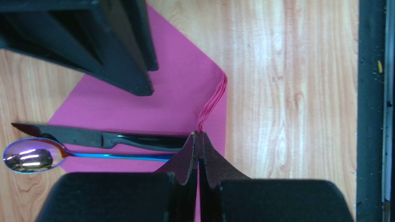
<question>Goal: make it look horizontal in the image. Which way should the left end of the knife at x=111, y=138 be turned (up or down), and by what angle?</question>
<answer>Turn it down by 6 degrees</answer>
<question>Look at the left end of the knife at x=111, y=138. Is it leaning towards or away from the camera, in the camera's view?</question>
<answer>Away</answer>
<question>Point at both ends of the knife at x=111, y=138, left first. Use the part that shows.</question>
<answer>x=10, y=129 and x=186, y=146</answer>
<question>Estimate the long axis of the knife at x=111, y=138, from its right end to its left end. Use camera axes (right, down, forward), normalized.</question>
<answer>x=-0.99, y=-0.08, z=0.10</answer>
